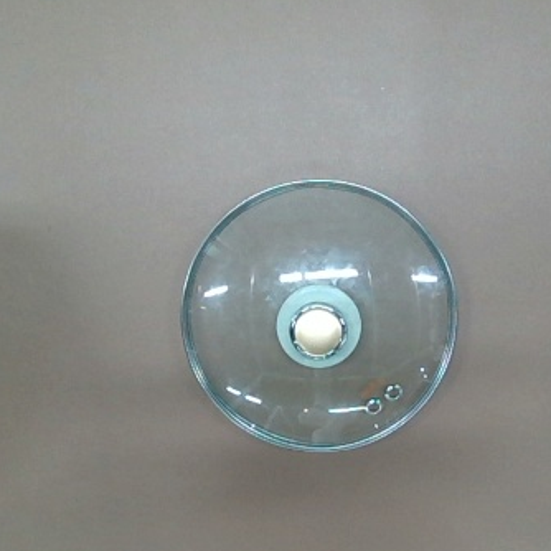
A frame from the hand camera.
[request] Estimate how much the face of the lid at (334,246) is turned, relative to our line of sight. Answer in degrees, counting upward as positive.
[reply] -1
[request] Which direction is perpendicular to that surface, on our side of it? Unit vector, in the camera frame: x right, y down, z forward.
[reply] (-0.09, 0.07, -0.99)
